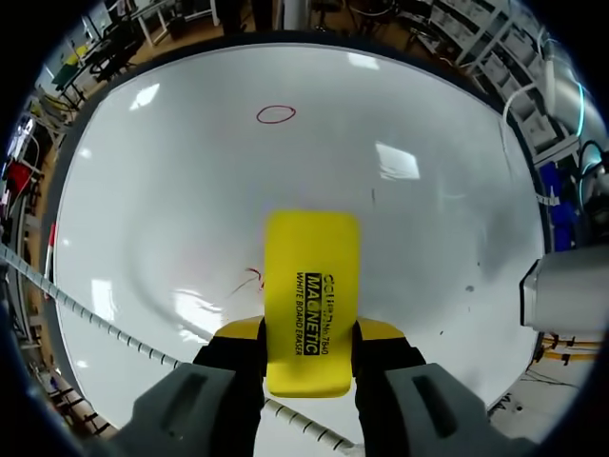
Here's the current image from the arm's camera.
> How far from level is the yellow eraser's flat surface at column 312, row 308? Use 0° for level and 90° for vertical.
3 deg
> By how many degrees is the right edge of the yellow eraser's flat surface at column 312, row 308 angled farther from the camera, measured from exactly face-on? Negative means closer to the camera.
4
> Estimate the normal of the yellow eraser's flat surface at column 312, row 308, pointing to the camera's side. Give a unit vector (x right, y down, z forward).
(0.03, -0.21, -0.98)
